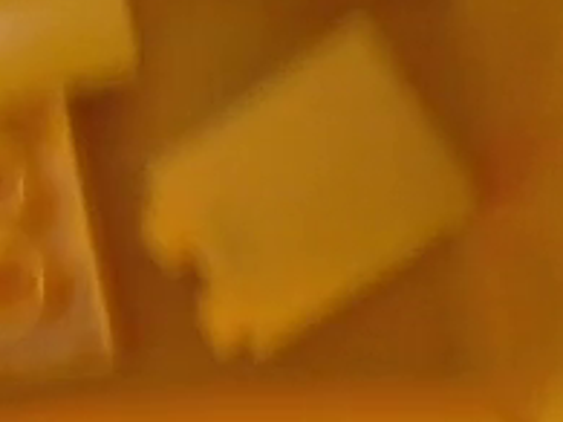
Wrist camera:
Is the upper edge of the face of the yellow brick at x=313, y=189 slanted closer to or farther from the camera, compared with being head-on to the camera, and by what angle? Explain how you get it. Normal (right, down, forward): [-0.02, -0.07, -1.00]
Result: 5 deg farther from the camera
